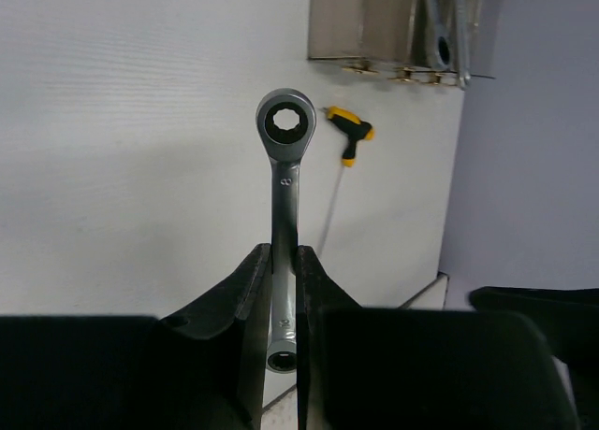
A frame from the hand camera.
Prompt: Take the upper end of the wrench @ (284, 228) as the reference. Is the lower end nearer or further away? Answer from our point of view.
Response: Further away

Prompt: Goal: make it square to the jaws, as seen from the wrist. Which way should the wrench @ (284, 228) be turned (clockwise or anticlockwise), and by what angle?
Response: Turn it 2 degrees anticlockwise

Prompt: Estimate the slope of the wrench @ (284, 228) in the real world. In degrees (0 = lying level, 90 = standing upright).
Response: 9 degrees

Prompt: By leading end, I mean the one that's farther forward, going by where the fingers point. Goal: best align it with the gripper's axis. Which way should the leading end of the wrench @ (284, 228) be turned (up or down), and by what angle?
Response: Turn it 70 degrees down

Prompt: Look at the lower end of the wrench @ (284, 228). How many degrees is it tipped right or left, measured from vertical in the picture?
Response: 1 degree left

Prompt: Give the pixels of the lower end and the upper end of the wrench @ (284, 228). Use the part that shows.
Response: (282, 372) and (286, 89)

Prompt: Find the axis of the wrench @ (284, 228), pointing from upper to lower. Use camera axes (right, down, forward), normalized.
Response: [-0.03, 0.86, 0.52]

